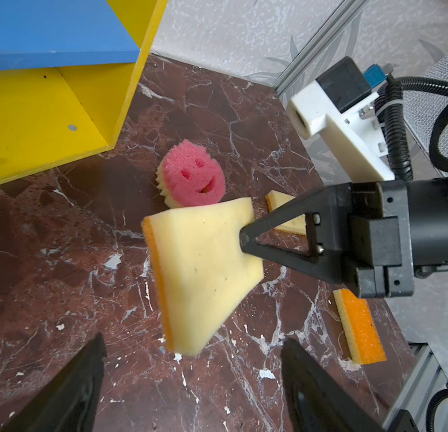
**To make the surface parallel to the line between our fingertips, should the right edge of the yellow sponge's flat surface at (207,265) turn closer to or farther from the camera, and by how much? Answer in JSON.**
{"turn": "closer", "degrees": 55}

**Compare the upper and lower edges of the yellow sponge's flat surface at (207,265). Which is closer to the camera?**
the lower edge

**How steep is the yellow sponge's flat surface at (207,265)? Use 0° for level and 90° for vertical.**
28°

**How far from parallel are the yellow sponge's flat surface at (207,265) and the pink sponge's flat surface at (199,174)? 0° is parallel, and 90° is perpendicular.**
28°

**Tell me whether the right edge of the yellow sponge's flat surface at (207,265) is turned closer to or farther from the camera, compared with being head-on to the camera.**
farther

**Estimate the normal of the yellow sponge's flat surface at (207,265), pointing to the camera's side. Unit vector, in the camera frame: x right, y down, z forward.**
x=0.89, y=-0.17, z=-0.42

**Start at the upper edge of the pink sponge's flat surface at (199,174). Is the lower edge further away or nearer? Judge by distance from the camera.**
nearer

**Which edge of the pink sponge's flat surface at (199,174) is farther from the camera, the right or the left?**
the right edge

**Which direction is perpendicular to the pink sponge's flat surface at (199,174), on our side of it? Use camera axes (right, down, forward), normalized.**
x=0.58, y=-0.40, z=-0.71

